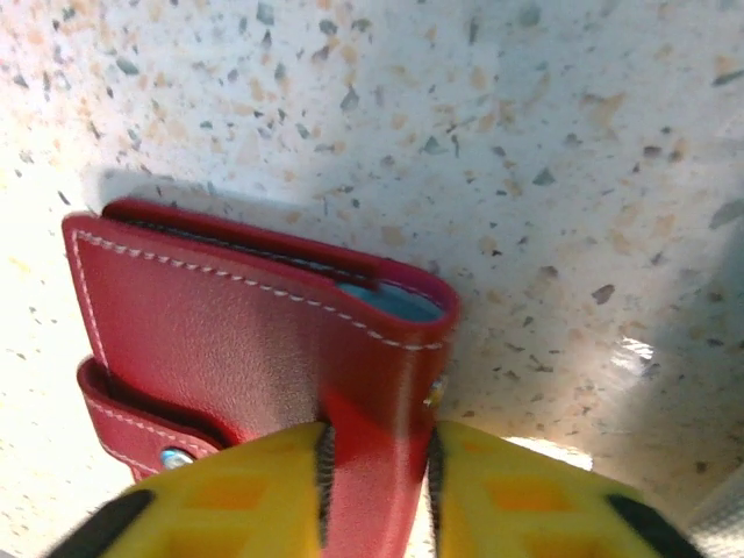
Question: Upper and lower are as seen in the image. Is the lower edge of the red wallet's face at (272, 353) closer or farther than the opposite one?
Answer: Farther

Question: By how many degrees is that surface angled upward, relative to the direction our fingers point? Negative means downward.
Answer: 0

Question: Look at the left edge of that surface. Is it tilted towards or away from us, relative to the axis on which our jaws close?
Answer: Away from us

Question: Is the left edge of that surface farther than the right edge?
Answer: Yes

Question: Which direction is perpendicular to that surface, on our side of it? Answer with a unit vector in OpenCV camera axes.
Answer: [-0.33, 0.43, -0.84]

